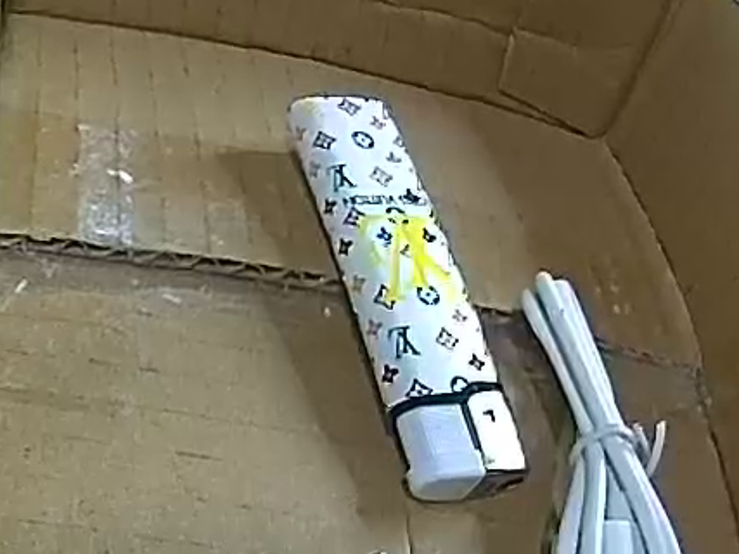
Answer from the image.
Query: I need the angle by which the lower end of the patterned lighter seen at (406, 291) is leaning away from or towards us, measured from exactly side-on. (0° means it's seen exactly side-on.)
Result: Towards by 30 deg.
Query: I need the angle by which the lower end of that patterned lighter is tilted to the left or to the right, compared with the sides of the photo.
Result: Right by 21 deg.
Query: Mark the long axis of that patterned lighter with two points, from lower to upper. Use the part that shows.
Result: (478, 498) and (318, 91)
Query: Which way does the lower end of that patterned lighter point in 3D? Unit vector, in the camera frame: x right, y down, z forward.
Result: [0.30, 0.81, -0.50]
